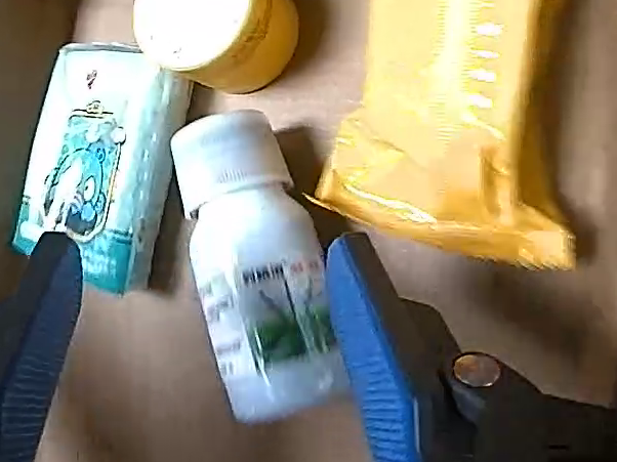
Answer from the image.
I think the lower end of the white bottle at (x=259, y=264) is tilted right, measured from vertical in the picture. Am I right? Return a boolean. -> True
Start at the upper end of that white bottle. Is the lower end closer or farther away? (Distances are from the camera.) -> Closer
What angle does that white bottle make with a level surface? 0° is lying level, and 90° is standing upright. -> 8 degrees
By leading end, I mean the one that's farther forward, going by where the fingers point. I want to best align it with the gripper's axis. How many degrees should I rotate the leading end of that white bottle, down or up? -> Turn it down by 45 degrees
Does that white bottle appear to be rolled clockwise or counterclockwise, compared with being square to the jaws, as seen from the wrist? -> Counterclockwise
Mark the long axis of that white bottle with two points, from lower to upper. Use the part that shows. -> (x=299, y=413) and (x=219, y=113)
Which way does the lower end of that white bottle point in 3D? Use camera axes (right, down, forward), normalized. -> x=0.28, y=0.92, z=-0.27
